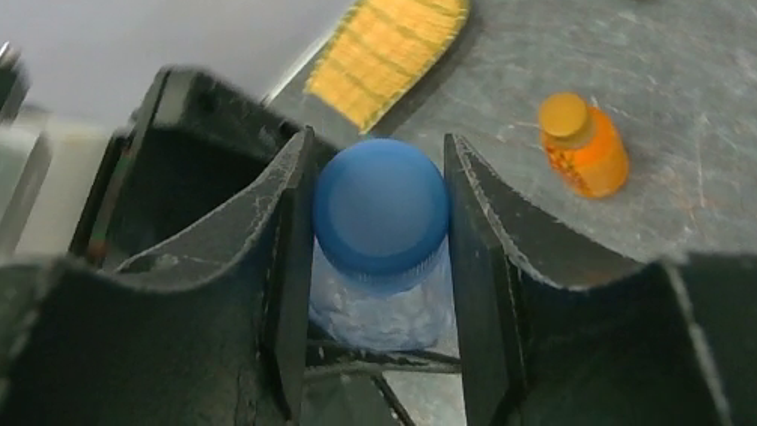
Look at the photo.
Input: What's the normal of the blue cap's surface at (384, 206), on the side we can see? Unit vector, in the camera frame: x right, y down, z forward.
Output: x=0.02, y=-0.28, z=-0.96
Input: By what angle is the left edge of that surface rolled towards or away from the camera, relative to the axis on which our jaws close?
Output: towards the camera by 2 deg
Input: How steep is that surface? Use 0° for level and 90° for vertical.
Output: 31 deg
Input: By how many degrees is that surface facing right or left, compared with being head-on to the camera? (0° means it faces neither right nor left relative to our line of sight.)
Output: right by 2 deg
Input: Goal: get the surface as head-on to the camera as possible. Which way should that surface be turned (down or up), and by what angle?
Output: turn it down by 17 deg
